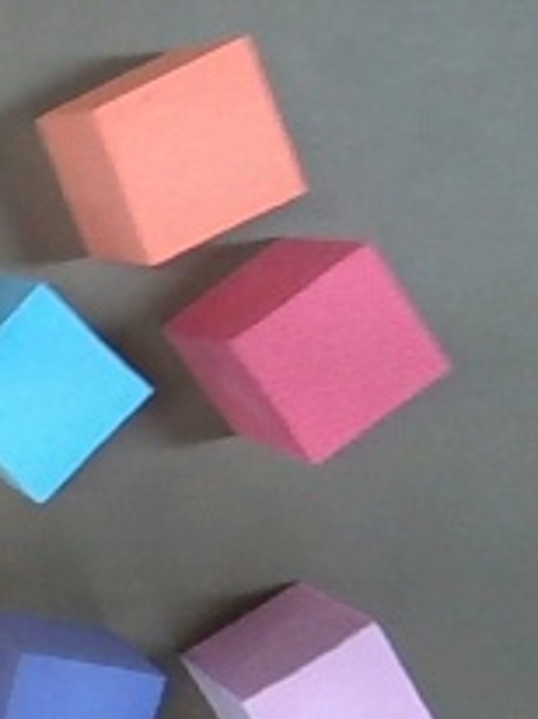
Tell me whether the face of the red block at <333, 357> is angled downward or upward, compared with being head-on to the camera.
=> Down.
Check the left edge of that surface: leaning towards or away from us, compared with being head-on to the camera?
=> Towards.
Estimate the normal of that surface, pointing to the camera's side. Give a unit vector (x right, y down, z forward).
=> x=0.45, y=0.13, z=-0.88
